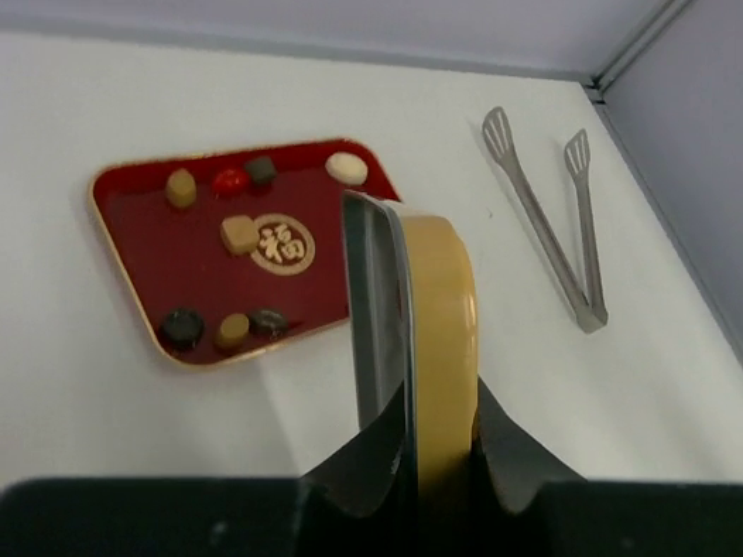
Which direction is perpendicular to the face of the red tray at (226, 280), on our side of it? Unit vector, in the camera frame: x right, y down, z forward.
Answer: (0.38, -0.48, -0.79)
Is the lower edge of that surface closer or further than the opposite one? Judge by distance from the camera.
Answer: Closer.
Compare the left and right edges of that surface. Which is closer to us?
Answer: The left edge.
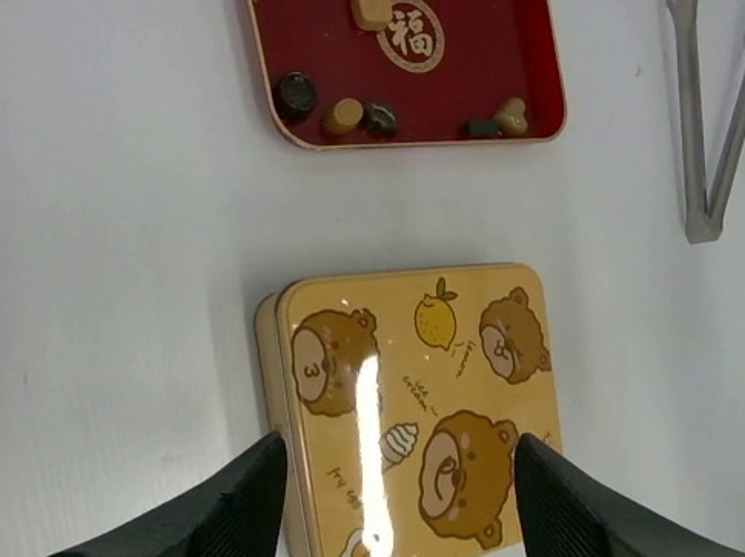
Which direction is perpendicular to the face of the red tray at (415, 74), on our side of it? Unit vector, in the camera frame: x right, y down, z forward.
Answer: (0.42, -0.15, -0.90)
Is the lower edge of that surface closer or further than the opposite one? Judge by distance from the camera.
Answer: Closer.
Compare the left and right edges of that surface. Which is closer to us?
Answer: The left edge.
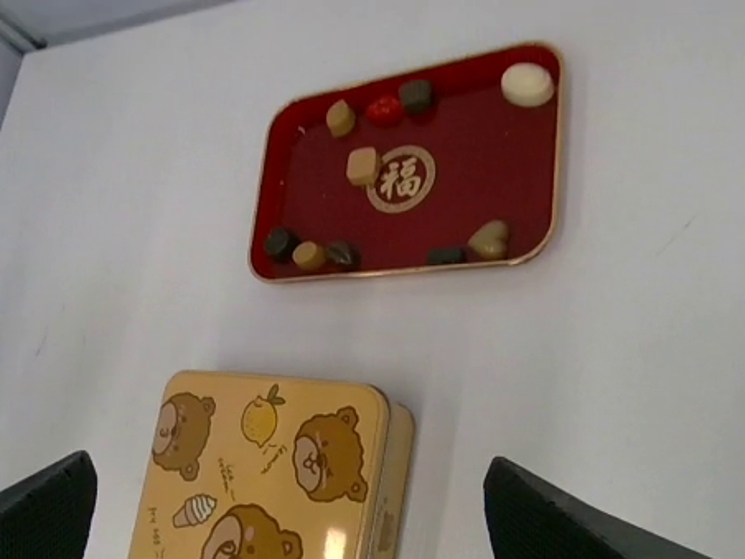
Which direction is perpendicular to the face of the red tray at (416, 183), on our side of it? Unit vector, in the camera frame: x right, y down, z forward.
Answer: (-0.39, -0.37, -0.84)
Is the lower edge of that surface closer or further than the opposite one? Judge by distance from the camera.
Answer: Closer.
